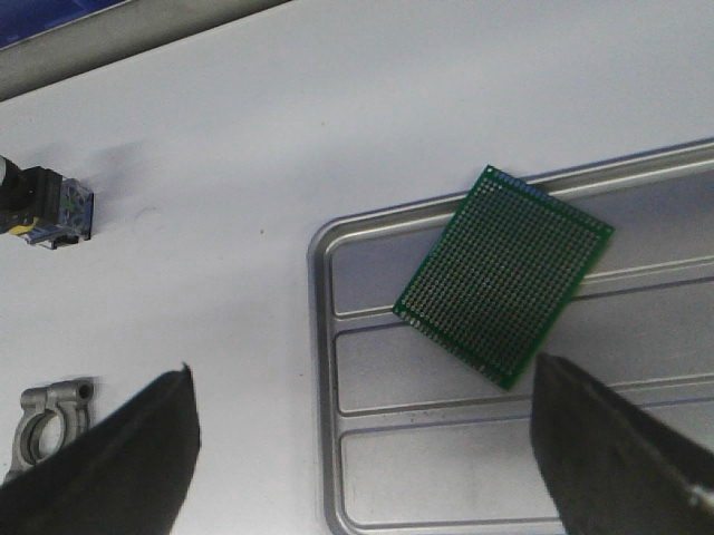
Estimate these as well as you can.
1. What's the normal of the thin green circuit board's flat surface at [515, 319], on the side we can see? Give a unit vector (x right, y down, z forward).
x=-0.29, y=-0.25, z=-0.92
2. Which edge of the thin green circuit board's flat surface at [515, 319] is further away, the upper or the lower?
Upper.
